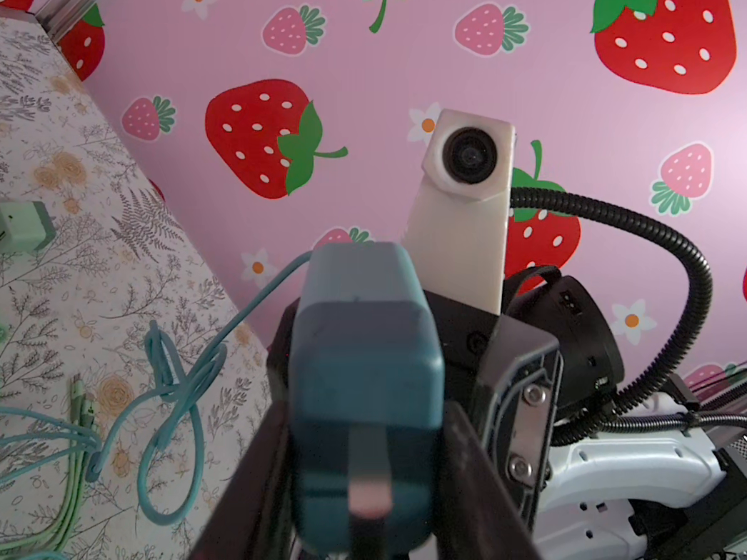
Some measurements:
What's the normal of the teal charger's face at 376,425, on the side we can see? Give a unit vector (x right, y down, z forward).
x=0.03, y=0.32, z=-0.95
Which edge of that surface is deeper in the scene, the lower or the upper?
the lower edge
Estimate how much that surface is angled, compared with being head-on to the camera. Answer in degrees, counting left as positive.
-2
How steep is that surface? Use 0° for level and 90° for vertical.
82°
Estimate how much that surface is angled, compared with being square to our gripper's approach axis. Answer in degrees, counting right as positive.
0
